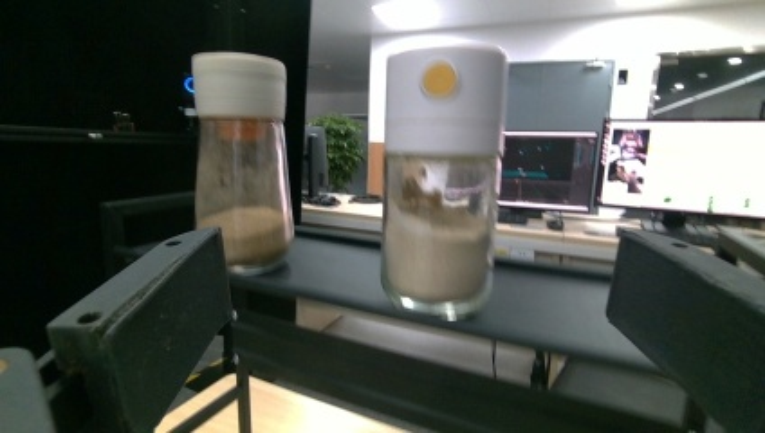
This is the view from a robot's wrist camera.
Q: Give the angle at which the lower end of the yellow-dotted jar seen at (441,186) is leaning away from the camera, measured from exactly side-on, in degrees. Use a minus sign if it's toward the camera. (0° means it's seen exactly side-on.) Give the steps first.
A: Ends: lower (439,319); upper (443,46)
Axis, upper to lower (right, down, forward): (0.00, 0.99, 0.15)
Result: 5
